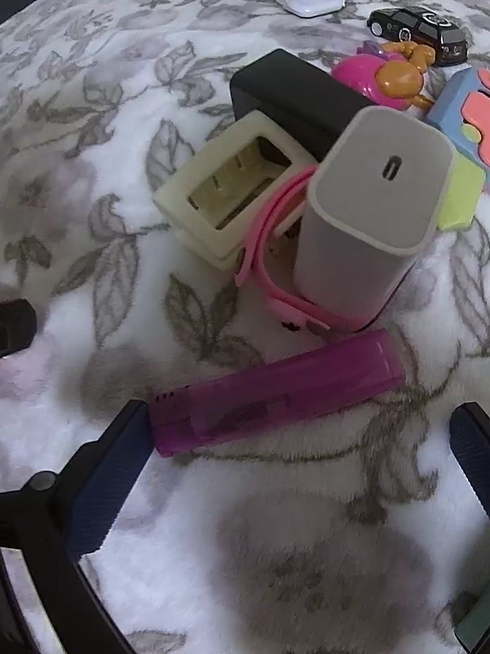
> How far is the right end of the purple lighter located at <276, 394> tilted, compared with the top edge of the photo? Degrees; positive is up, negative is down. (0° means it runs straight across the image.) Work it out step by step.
Ends: right <401, 351>; left <150, 431>
Result: 18
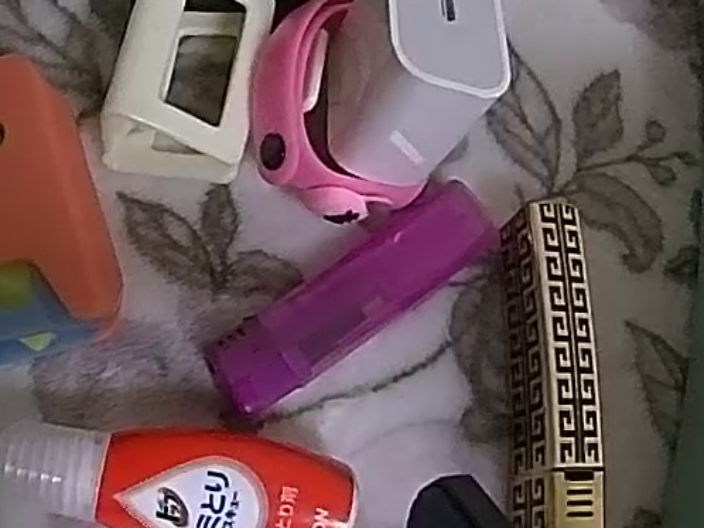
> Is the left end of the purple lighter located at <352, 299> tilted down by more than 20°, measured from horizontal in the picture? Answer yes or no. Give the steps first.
Ends: left <221, 391>; right <479, 202>
Result: yes
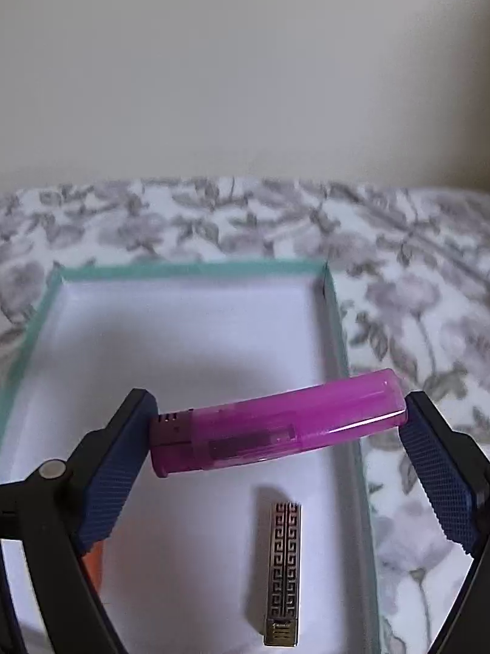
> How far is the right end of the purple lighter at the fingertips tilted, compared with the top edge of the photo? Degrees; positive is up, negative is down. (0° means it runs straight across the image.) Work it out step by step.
Ends: right <403, 393>; left <149, 448>
Result: 12
